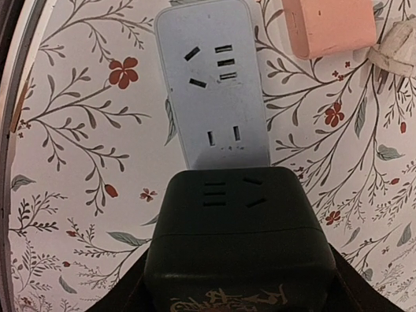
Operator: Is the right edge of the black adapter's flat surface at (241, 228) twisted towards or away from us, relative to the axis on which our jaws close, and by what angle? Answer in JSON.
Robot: {"direction": "towards", "degrees": 1}
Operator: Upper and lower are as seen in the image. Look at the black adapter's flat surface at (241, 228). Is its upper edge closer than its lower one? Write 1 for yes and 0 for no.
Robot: 0
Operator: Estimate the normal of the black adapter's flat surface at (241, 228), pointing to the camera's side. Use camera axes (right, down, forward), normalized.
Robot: (-0.09, -0.88, -0.47)
